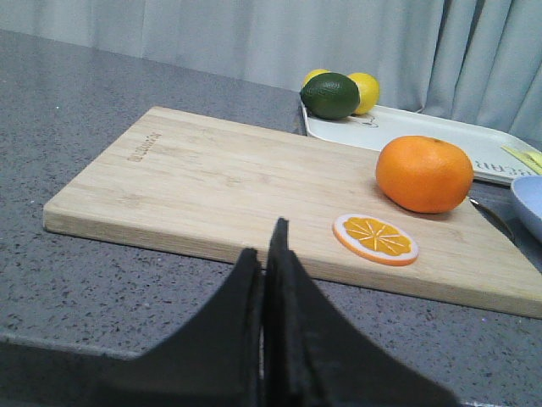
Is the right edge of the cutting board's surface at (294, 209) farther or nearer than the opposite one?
Farther

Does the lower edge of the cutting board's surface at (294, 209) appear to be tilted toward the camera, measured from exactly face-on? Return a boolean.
True

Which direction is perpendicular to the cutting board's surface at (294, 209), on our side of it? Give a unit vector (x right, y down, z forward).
(0.20, -0.87, -0.46)

